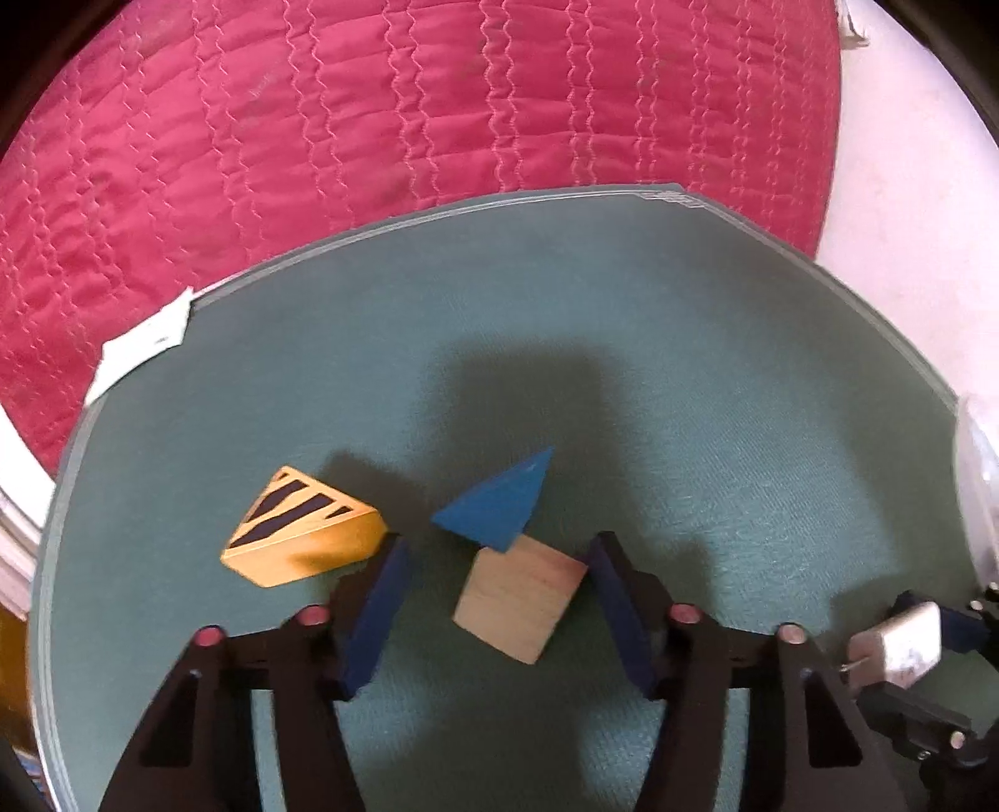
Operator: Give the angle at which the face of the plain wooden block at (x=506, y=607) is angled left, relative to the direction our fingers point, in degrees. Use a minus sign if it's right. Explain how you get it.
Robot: Normal (right, down, forward): (-0.35, -0.23, -0.91)
Fingers: (0.00, -0.18, 0.98)
Result: 23
